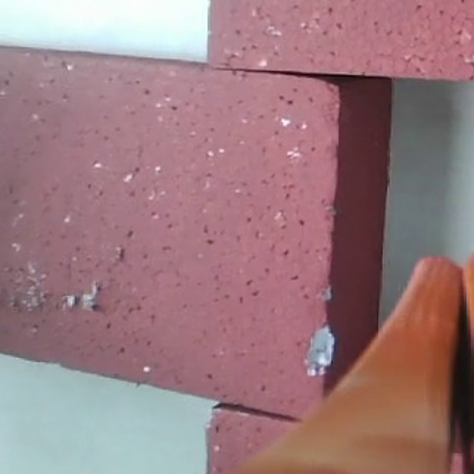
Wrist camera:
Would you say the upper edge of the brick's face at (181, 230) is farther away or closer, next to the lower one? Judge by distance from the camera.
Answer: closer
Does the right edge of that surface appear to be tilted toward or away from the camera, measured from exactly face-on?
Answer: toward
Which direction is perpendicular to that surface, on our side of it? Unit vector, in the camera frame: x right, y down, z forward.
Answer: [-0.53, 0.19, -0.83]
